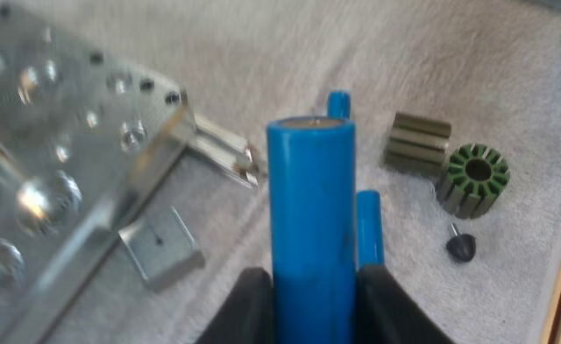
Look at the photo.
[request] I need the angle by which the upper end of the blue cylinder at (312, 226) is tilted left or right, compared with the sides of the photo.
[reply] 1° left
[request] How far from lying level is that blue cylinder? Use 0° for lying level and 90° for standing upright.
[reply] 39°
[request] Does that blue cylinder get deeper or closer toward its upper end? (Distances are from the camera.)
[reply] Closer
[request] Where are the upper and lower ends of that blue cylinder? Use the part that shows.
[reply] (310, 116) and (315, 343)
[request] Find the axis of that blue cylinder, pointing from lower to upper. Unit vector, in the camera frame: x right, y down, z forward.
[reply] x=-0.03, y=-0.97, z=-0.25
